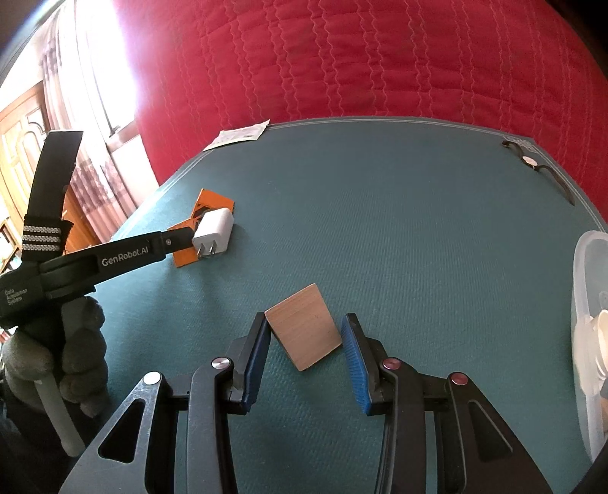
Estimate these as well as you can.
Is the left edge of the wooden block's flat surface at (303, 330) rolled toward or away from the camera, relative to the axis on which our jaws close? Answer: toward
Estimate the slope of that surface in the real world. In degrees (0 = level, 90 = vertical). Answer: 45°
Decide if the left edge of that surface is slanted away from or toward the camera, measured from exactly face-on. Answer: toward
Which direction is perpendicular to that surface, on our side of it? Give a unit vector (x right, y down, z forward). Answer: x=0.28, y=-0.17, z=-0.94
